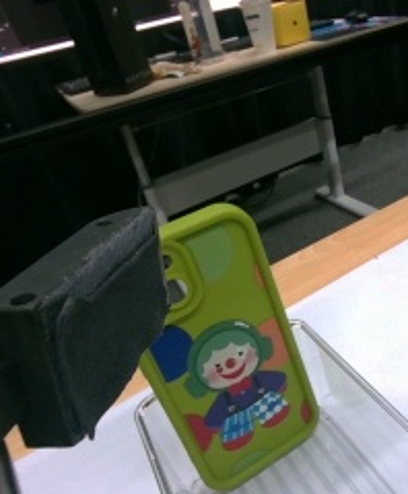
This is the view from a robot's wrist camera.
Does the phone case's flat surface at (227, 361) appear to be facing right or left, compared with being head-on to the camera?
right
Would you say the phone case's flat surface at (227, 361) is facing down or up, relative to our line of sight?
down
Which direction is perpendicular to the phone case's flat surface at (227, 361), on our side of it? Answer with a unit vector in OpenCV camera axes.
x=0.26, y=0.24, z=-0.94
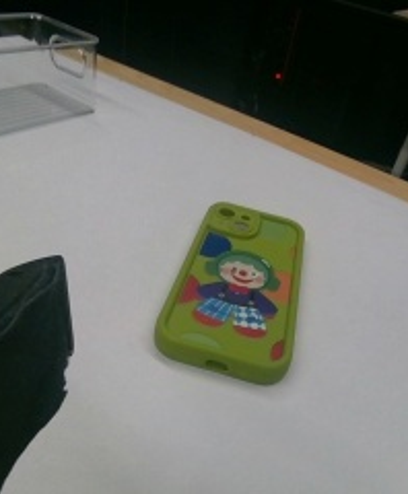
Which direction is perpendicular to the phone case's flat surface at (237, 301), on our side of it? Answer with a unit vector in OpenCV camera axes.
x=0.15, y=-0.79, z=-0.59
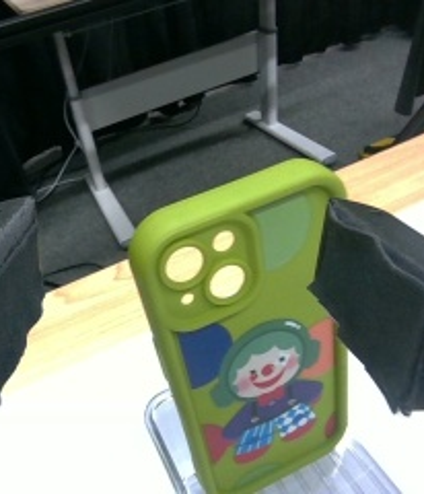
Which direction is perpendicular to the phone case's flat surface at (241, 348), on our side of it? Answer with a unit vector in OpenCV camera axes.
x=0.44, y=0.43, z=-0.79
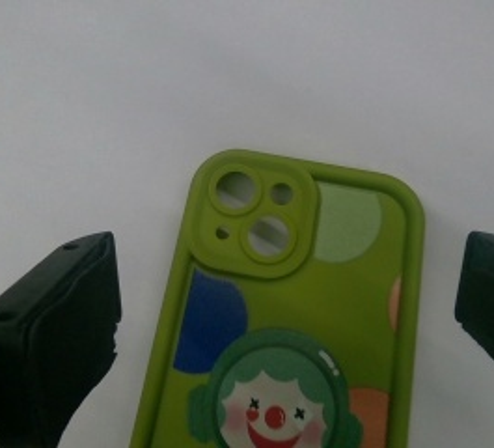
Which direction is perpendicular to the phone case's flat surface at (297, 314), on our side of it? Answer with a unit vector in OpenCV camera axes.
x=0.03, y=-0.27, z=-0.96
